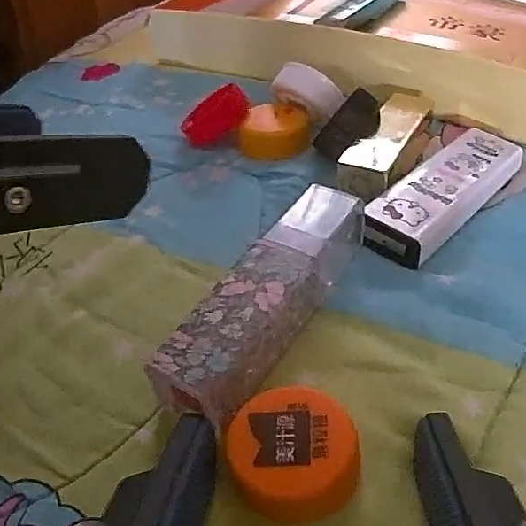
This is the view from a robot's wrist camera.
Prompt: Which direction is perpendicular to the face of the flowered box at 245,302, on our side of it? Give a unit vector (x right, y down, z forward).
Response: x=-0.08, y=-0.72, z=-0.69

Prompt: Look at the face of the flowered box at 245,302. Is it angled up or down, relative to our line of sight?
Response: Up.

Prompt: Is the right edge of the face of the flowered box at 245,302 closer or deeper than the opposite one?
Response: Closer.

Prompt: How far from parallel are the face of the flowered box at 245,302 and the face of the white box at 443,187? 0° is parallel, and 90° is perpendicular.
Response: 0 degrees.

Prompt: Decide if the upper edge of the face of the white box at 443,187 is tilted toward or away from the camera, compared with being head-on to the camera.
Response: Away.

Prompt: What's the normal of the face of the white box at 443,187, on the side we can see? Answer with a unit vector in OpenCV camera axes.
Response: x=-0.08, y=-0.72, z=-0.68

